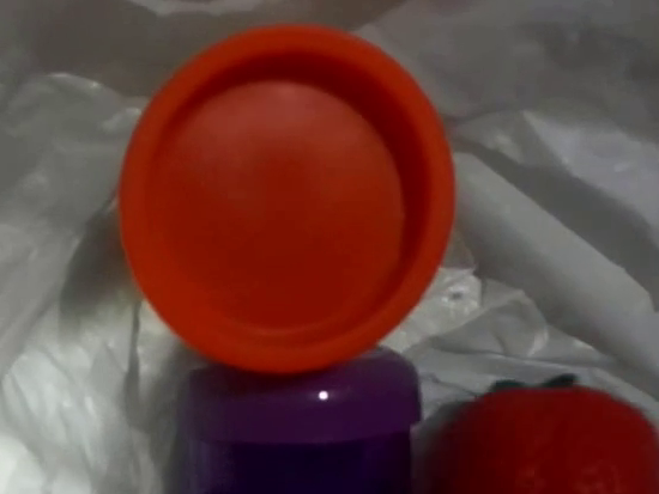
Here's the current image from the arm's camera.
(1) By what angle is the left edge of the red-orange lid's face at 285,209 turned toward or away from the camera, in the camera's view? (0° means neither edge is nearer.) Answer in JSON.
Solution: {"direction": "toward", "degrees": 11}
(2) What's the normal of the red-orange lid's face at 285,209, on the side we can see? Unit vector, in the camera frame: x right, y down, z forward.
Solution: [0.23, 0.03, -0.97]
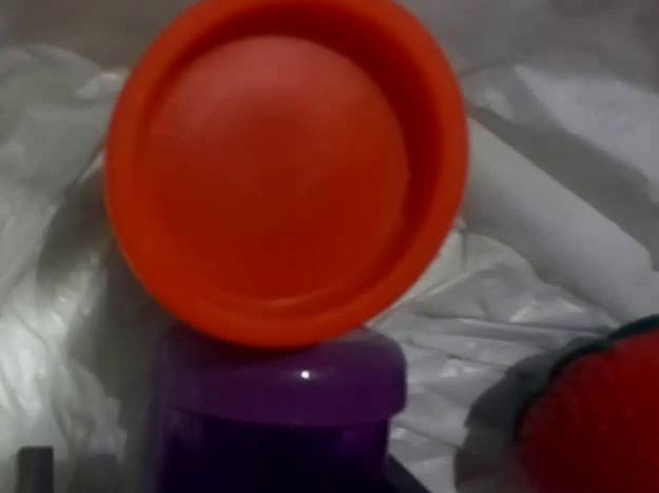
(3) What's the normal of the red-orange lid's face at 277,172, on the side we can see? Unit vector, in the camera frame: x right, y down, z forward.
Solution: [0.25, 0.06, -0.97]
